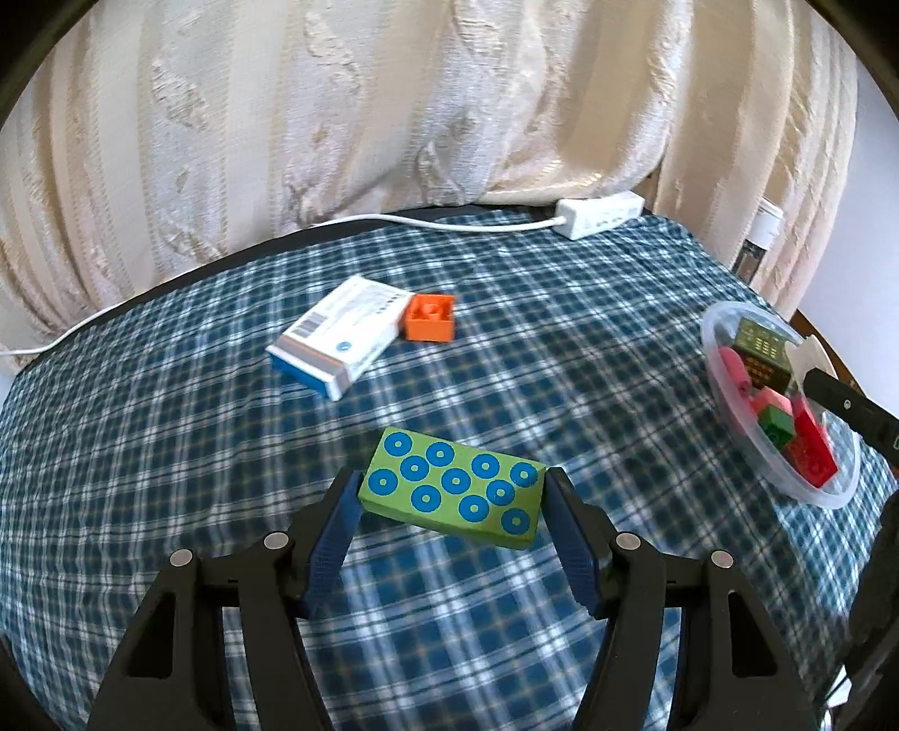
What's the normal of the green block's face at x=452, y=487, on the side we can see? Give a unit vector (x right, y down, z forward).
(0.03, -0.67, -0.75)
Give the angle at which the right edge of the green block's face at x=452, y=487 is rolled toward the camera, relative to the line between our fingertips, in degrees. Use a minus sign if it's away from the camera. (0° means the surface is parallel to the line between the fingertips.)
-1
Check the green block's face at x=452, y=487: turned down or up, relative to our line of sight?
up
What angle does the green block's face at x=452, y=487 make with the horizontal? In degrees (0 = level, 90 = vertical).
1 degree
